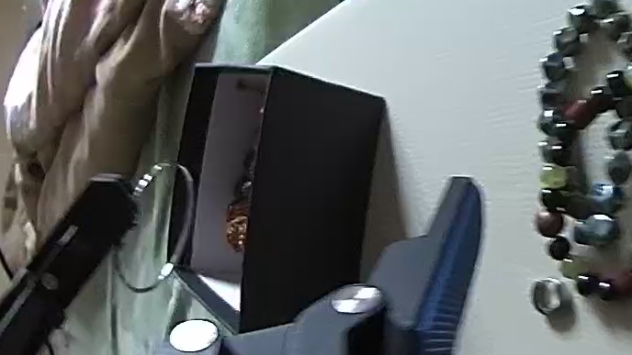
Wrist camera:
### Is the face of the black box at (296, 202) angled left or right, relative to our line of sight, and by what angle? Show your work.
Normal (right, down, forward): [0.53, 0.15, -0.83]
Result: 31° right

